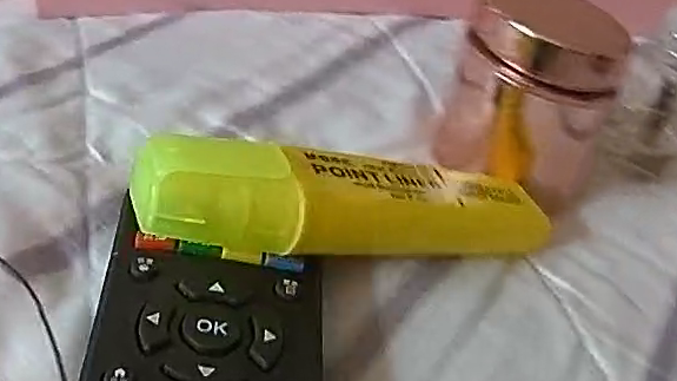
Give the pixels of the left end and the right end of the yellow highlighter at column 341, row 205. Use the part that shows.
column 128, row 189 and column 552, row 227
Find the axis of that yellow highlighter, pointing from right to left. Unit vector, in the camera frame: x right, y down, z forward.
(-0.82, -0.08, -0.56)
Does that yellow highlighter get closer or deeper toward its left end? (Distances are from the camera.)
closer
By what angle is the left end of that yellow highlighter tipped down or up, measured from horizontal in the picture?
up by 5 deg
